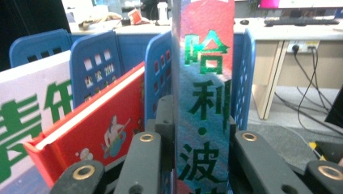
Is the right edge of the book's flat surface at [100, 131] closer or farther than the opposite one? farther
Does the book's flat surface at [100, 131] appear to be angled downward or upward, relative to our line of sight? down
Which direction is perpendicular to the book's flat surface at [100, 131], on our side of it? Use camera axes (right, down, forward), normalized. (0.94, 0.15, -0.31)
